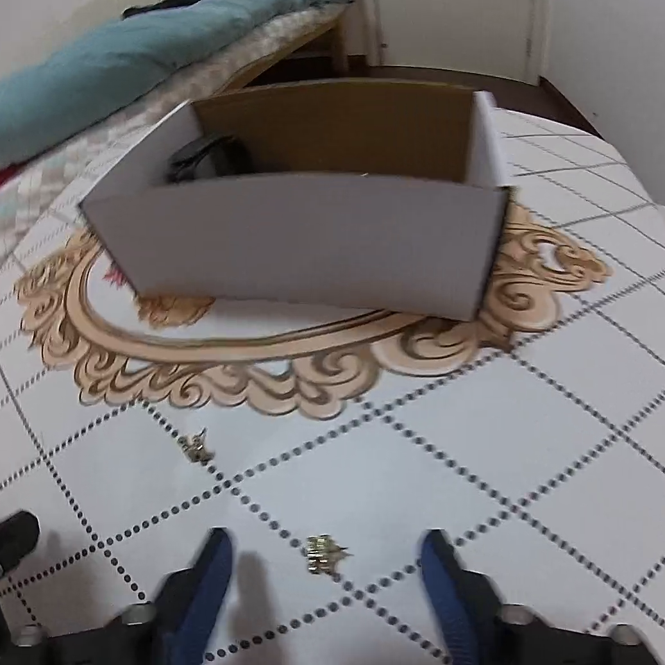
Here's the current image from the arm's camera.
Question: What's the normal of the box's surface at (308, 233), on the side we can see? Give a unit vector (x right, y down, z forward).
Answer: (-0.20, 0.80, -0.57)

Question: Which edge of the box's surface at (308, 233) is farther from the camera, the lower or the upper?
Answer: the lower edge

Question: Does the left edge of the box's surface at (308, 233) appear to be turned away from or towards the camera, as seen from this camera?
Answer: away from the camera

